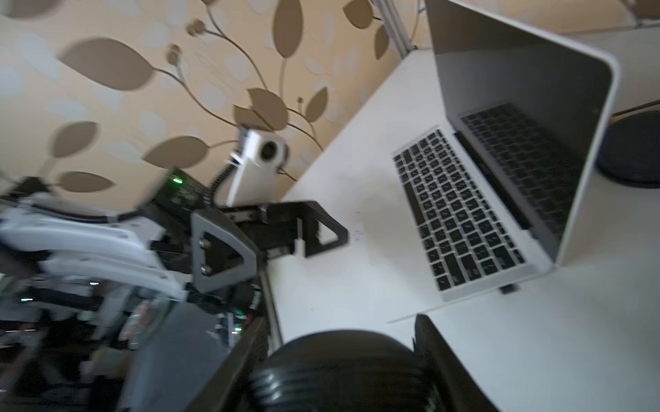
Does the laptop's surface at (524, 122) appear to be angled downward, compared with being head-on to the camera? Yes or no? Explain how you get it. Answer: Normal (right, down, forward): (-0.85, 0.40, 0.34)
Result: yes
